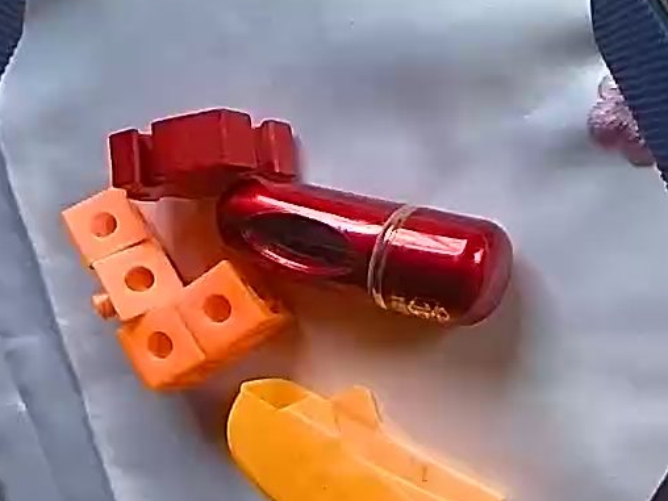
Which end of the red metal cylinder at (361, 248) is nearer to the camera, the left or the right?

Right

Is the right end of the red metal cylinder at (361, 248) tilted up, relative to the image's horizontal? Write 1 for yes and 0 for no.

0

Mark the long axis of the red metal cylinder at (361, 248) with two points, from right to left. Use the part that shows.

(506, 288) and (219, 198)

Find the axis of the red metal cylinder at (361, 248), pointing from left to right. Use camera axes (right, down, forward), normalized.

[0.84, 0.31, -0.44]

